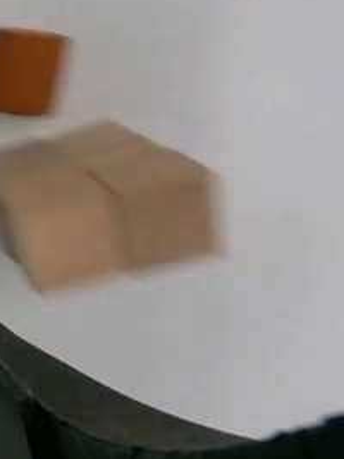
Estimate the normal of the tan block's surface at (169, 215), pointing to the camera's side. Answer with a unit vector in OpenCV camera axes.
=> x=0.35, y=0.34, z=-0.87
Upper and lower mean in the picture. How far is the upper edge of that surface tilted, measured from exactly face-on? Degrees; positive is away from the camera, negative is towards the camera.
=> -20
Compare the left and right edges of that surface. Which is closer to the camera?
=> Left.
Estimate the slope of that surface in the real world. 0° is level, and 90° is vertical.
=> 5 deg.
